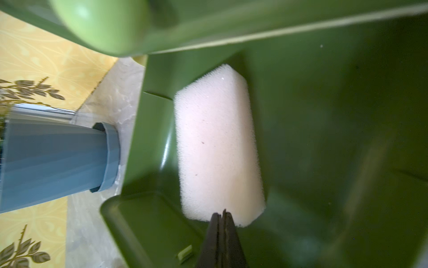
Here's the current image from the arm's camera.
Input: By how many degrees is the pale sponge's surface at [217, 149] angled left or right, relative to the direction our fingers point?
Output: Left by 36 deg.
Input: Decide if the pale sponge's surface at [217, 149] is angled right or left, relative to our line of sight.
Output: Left.
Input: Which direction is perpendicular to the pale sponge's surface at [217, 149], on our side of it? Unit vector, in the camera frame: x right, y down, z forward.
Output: x=-0.56, y=-0.05, z=-0.83
